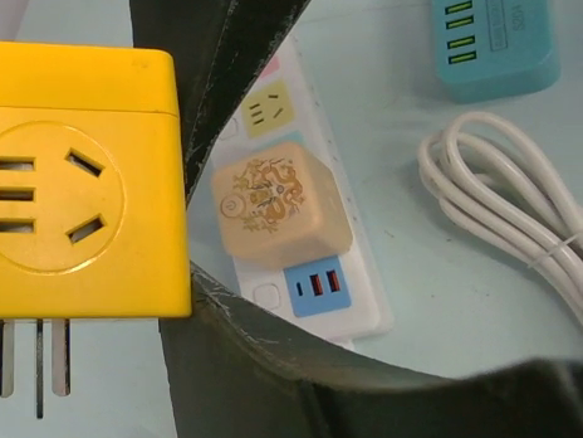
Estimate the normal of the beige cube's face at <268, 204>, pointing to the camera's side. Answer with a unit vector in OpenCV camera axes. (-0.35, -0.21, -0.91)
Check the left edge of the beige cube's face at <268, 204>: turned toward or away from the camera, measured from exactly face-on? Away
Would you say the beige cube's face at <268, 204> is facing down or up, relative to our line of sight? Up
